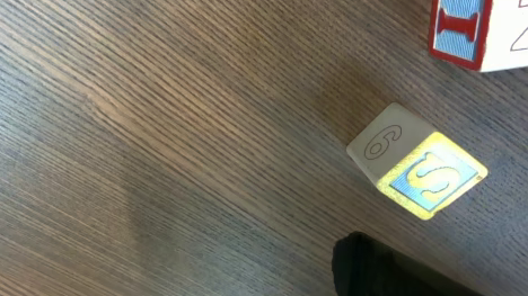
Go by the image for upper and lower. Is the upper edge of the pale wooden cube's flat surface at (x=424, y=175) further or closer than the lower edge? closer
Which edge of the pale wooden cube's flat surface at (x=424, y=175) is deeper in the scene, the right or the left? right
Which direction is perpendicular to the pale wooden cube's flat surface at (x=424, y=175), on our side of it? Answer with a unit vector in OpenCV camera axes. (0.10, 0.47, -0.88)
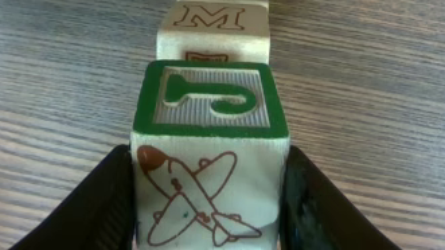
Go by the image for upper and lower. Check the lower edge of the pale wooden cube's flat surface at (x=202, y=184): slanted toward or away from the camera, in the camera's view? away
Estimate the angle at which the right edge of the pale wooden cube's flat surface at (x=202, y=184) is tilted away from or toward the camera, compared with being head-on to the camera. 0 degrees
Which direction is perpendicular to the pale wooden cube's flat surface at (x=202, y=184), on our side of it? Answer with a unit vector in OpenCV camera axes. (0.04, 0.49, -0.87)
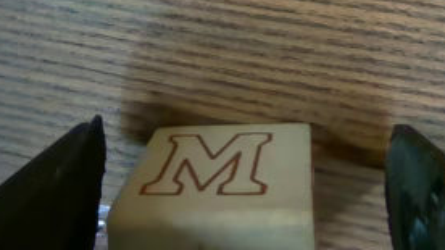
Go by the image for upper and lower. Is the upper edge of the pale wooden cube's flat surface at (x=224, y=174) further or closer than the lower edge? further
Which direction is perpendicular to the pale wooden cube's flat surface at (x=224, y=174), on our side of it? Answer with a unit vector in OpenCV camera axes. (-0.08, -0.90, -0.43)
